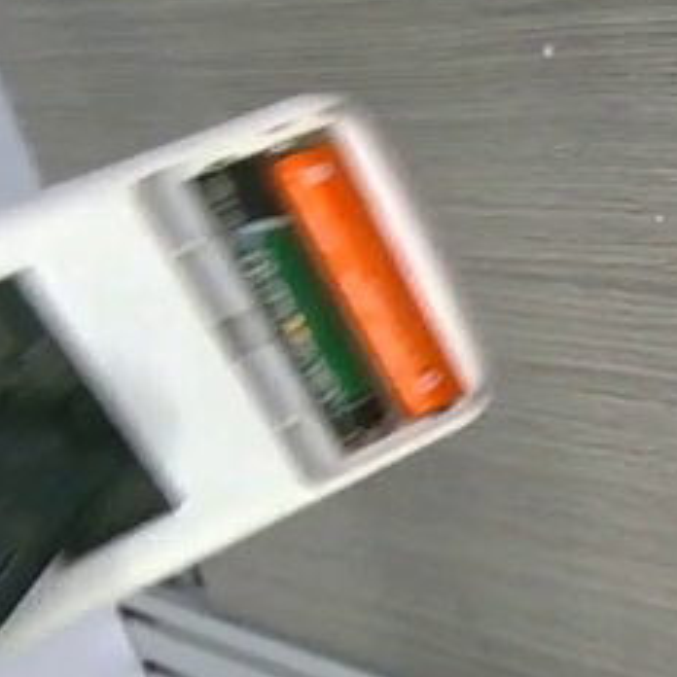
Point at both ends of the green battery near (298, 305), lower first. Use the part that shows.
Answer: (369, 433) and (223, 168)
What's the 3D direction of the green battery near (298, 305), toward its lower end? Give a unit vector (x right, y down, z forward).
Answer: (0.44, 0.90, 0.08)
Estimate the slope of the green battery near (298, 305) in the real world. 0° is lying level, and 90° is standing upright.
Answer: 4 degrees.
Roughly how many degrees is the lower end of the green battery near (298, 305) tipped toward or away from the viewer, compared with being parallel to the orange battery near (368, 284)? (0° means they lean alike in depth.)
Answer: 1 degree away from the viewer.
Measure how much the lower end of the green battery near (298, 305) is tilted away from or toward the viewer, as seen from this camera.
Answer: 3 degrees away from the viewer.
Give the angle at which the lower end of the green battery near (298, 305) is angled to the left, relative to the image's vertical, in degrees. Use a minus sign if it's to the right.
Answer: -29
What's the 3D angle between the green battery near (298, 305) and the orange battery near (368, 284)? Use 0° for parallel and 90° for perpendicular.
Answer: 2 degrees.
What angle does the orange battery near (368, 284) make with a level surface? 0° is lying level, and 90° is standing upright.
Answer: 5 degrees.
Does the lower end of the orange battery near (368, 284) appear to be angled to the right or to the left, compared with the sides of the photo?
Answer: To the right.
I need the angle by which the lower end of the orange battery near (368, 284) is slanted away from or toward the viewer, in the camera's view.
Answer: 2 degrees away from the viewer.
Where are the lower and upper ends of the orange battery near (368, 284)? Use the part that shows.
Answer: (440, 410) and (292, 149)
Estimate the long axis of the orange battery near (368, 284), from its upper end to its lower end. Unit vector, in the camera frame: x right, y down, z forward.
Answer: (0.46, 0.88, 0.05)
